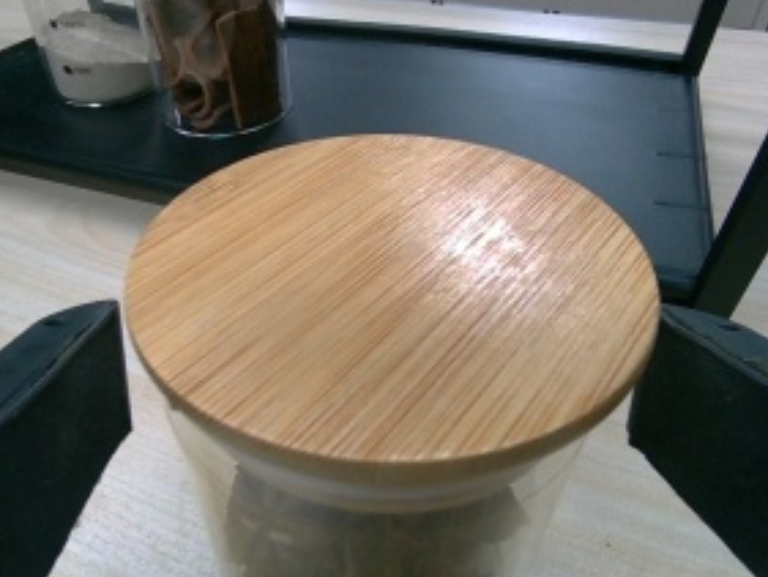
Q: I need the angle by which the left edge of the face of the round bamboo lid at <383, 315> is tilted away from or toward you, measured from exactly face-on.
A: toward me by 3 deg
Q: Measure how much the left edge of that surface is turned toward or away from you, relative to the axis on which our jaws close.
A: away from me by 3 deg
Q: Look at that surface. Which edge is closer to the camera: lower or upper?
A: the lower edge
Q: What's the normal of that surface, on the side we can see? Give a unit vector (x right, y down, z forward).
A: x=0.03, y=-0.76, z=-0.65
